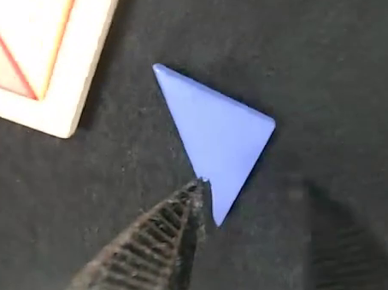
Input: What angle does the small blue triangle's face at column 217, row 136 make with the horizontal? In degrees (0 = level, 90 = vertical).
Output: 3°
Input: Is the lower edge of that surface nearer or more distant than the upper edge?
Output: More distant
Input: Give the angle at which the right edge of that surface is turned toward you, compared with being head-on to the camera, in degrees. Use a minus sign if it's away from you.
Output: 2
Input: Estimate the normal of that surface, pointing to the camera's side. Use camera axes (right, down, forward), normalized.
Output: [-0.08, 0.31, -0.95]
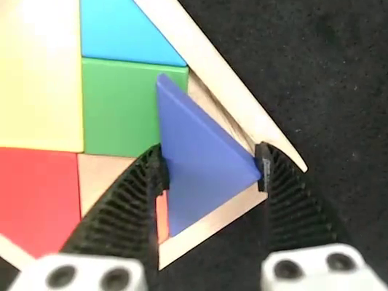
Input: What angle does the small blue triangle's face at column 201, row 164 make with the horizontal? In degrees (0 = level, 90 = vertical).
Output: 21°
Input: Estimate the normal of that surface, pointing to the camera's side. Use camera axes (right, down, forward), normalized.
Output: [-0.35, 0.50, -0.79]
